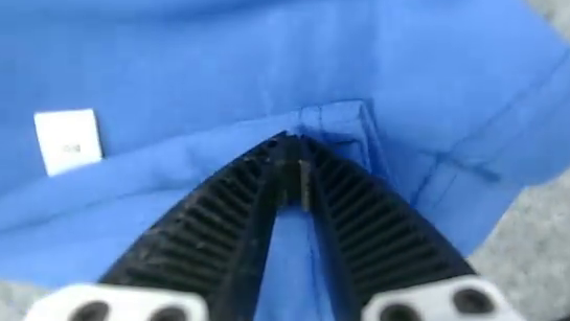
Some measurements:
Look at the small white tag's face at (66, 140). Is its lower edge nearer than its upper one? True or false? False.
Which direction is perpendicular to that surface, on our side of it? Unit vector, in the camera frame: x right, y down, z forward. x=-0.07, y=0.48, z=-0.87
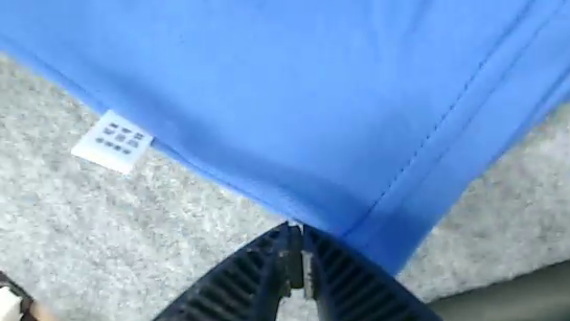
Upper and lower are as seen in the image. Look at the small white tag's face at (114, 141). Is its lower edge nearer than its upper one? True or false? True.
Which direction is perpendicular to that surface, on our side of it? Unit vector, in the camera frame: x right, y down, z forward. x=0.45, y=-0.60, z=-0.66
